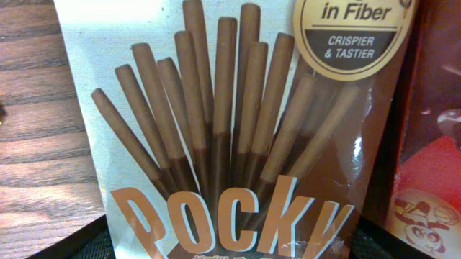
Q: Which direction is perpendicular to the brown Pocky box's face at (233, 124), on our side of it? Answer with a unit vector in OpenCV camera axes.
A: [-0.04, 0.24, -0.97]
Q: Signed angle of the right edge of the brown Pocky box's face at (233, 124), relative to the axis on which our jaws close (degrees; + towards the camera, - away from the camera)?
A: 2
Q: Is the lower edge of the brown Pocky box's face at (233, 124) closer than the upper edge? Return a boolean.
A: false
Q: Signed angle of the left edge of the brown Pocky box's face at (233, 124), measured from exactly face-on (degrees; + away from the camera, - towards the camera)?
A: 2
